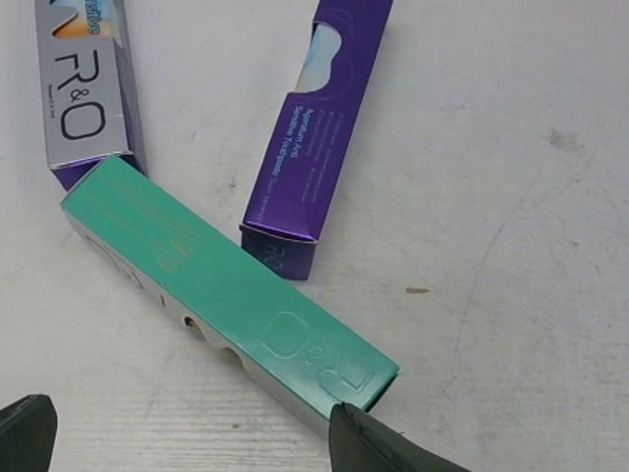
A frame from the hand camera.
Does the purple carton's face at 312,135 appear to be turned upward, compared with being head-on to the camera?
yes

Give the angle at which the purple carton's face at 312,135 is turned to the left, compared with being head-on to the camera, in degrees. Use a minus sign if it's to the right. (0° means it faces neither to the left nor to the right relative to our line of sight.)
-4

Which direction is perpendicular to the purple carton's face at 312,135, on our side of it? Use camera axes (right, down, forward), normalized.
x=0.07, y=-0.47, z=-0.88

